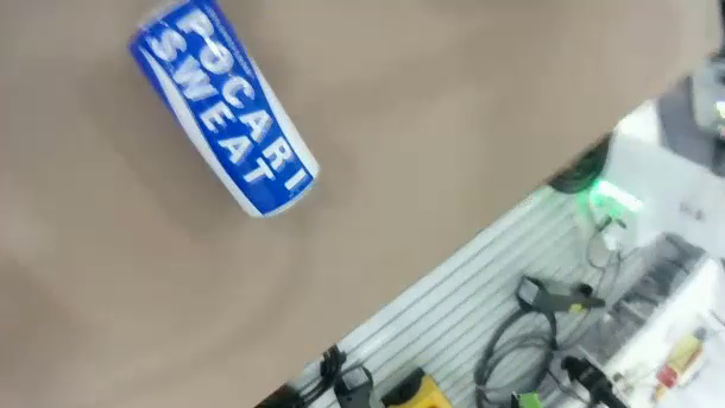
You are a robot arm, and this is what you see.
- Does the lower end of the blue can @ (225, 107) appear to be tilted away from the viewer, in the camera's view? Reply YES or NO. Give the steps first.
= Ends: lower (288, 207); upper (164, 7)
Axis, upper to lower (right, down, forward): x=0.41, y=0.78, z=0.47
Result: YES
